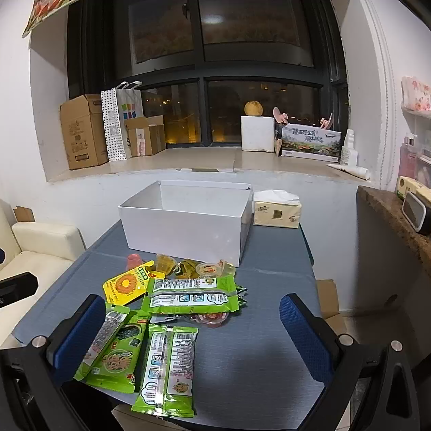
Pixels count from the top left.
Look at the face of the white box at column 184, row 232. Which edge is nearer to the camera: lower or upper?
Upper.
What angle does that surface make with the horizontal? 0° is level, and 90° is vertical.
89°.
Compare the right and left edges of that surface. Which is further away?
Left.
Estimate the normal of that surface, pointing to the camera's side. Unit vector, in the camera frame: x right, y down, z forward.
(-0.25, 0.45, -0.86)
